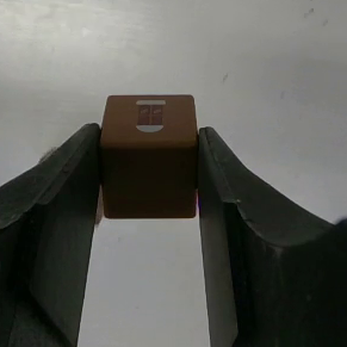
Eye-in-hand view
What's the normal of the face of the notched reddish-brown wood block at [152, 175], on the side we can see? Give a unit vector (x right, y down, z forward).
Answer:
[-0.01, 0.54, -0.84]
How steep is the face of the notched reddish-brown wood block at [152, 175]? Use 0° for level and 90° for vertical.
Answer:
14 degrees
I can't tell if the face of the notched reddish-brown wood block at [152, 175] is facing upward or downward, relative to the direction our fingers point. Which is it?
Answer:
upward
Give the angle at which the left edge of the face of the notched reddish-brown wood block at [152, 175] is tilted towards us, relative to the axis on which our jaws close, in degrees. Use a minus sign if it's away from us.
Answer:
-1
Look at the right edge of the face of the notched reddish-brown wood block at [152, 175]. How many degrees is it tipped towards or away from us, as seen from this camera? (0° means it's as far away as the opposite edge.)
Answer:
towards us by 3 degrees
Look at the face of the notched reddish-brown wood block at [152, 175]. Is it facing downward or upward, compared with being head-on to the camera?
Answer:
downward
